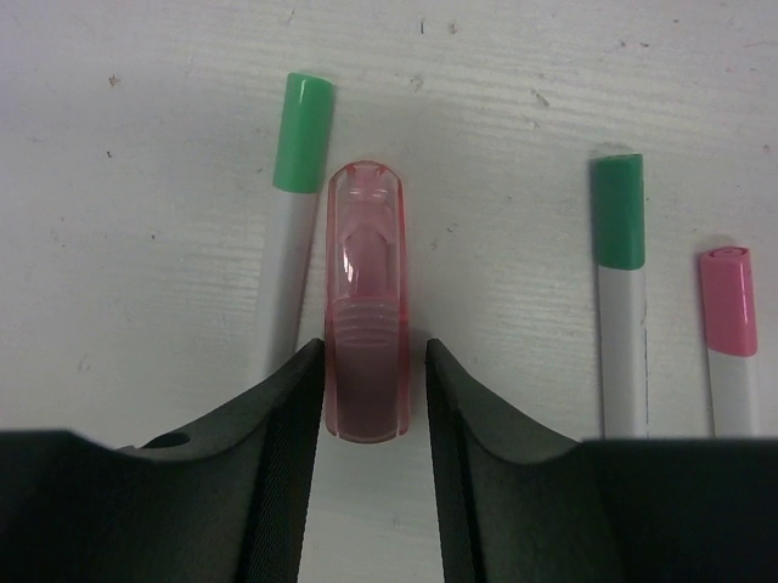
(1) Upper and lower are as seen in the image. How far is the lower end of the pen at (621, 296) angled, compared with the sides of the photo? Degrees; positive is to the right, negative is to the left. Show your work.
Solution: Ends: lower (627, 438); upper (615, 155)
Result: 2
